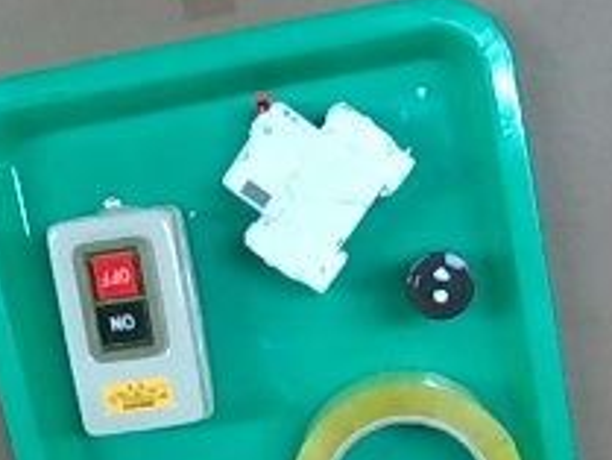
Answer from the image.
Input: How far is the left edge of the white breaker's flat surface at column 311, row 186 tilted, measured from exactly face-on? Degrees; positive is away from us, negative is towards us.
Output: 2
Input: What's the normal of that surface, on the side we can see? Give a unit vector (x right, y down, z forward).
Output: x=-0.05, y=0.02, z=-1.00
